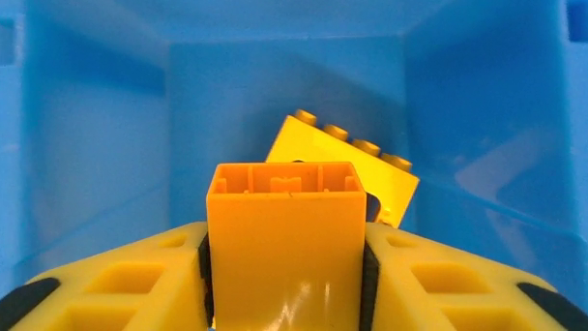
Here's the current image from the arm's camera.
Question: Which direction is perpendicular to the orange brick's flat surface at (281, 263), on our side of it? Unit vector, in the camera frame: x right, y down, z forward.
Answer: (0.03, 0.36, -0.93)

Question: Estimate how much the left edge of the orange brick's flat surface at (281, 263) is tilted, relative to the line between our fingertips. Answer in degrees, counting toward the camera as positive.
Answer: 1

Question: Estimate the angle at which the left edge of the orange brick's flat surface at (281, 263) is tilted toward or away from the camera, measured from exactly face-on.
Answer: 0°

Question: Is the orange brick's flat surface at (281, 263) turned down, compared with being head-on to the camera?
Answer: yes

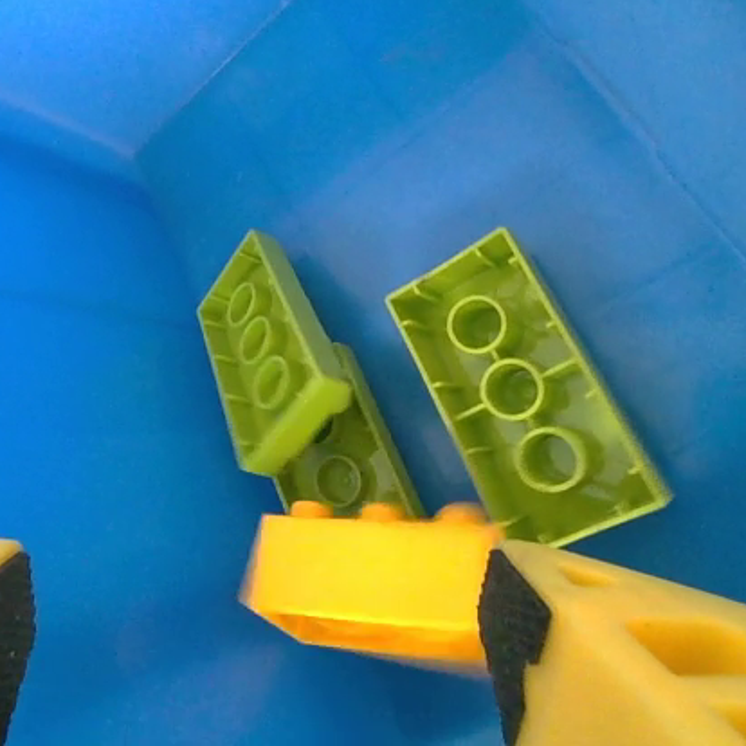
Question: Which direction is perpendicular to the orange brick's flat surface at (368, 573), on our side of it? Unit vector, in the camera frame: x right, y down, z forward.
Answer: (-0.31, -0.45, -0.84)

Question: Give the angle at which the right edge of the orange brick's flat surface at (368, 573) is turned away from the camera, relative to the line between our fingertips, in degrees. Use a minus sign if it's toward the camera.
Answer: -26

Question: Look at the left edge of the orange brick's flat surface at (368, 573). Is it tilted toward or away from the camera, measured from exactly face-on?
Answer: away

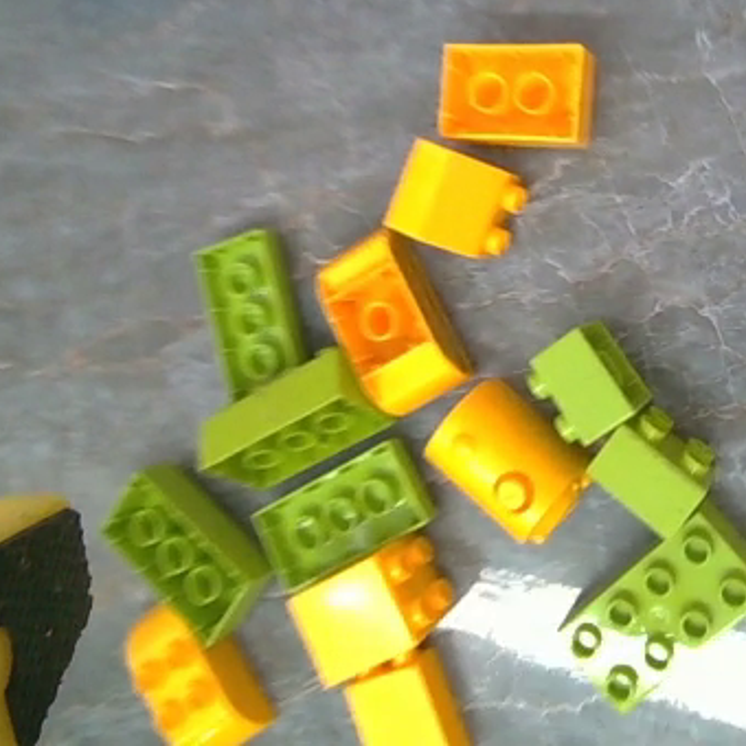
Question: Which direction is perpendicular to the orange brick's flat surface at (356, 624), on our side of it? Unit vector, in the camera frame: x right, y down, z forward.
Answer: (-0.47, 0.13, -0.87)

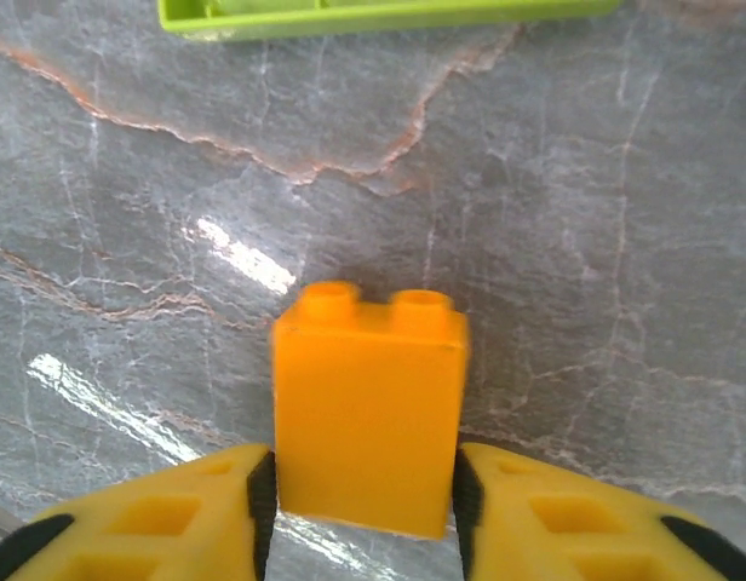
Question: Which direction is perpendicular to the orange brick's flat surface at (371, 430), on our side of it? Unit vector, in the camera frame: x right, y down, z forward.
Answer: (-0.16, 0.30, -0.94)

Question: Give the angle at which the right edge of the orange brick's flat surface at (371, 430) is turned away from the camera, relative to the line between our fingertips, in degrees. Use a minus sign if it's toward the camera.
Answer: -10

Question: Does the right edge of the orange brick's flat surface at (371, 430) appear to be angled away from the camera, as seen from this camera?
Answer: no

